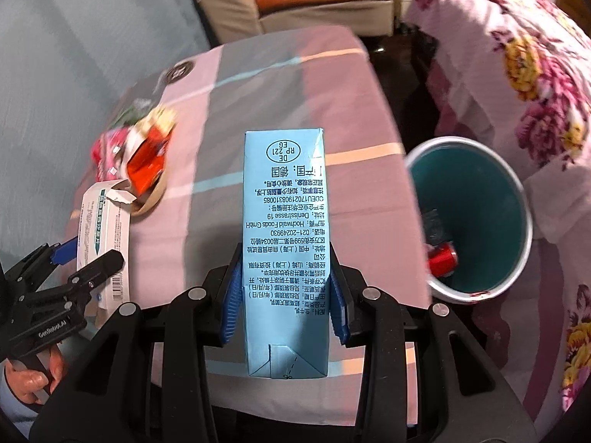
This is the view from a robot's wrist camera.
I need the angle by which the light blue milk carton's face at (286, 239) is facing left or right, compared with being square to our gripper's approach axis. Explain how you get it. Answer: Normal (right, down, forward): x=-0.06, y=-0.06, z=-1.00
Fingers: x=-0.04, y=-0.38, z=0.92
Result: 7° left
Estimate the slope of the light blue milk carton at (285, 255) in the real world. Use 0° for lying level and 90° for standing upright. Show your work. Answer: Ends: upper (286, 128); lower (283, 379)
Axis, lower to upper (right, down, forward): x=0.01, y=-1.00, z=0.06
Up: x=-0.19, y=-0.32, z=-0.93
Result: 15°
